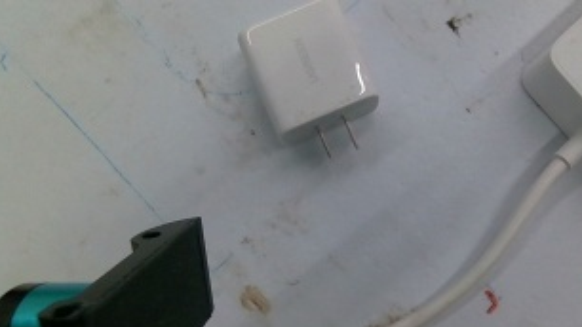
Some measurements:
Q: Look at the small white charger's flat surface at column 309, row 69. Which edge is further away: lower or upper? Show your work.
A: Normal (right, down, forward): [-0.17, -0.20, -0.96]
Result: The upper edge.
